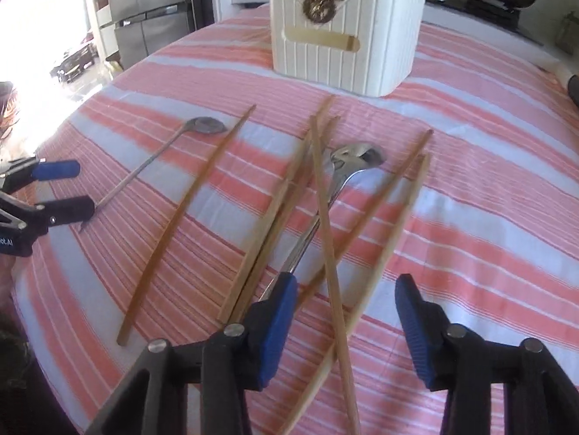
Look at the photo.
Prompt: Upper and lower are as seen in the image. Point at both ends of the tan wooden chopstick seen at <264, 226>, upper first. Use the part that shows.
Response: <313, 132> and <222, 323>

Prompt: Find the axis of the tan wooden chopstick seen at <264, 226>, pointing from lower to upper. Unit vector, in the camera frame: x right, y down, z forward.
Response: [0.35, -0.78, 0.51]

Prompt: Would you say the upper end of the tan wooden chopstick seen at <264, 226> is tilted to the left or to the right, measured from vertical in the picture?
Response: Right

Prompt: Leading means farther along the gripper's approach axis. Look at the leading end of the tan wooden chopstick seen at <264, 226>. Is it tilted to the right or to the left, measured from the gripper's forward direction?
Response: Right

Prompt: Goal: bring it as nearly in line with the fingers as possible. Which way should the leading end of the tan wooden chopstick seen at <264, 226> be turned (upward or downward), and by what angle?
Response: Turn it down by 37 degrees

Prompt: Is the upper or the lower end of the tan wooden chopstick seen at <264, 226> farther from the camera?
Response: Upper

